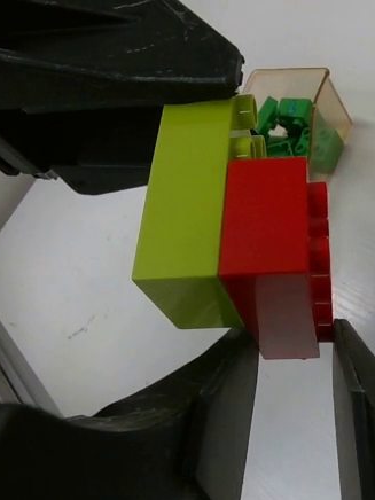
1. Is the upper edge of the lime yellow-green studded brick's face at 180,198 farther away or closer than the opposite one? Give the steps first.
Normal (right, down, forward): x=-0.35, y=-0.46, z=-0.82
Result: farther away
